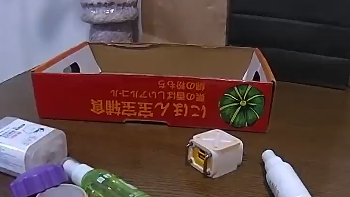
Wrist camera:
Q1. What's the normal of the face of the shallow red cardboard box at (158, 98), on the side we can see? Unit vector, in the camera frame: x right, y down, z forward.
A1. [-0.11, 0.38, -0.92]

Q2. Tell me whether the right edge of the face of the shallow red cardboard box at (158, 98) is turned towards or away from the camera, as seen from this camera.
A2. Towards.

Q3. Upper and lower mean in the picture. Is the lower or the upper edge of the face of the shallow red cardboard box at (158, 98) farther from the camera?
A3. Lower.

